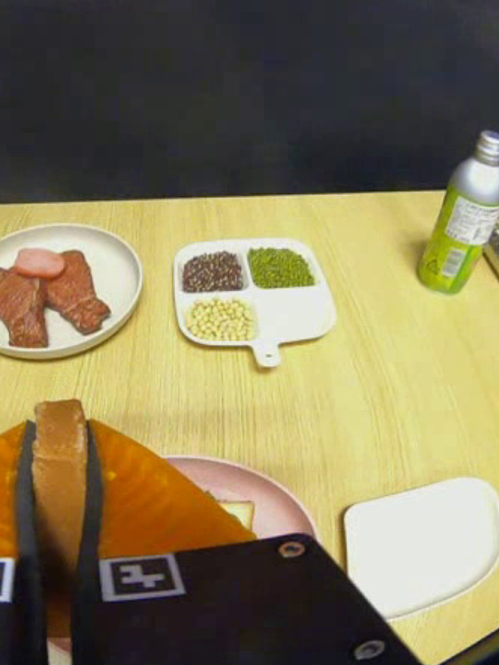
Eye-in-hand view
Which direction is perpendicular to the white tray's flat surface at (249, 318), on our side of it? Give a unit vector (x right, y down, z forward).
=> x=0.12, y=-0.62, z=-0.77
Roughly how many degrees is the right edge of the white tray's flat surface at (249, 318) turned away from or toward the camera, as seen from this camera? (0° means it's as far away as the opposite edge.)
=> 9° away
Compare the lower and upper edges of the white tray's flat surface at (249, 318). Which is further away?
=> upper
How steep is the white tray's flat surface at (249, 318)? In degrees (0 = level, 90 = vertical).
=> 2°
